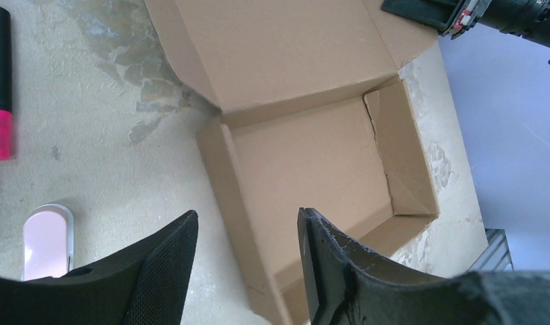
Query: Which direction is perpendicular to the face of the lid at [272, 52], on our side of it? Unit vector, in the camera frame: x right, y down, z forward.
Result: (0.49, -0.28, -0.83)
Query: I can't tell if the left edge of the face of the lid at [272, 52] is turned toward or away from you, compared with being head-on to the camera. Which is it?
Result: Toward
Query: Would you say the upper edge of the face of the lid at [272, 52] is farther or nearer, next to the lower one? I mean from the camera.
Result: Farther
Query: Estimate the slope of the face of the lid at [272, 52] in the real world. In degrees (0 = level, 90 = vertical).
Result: 11 degrees
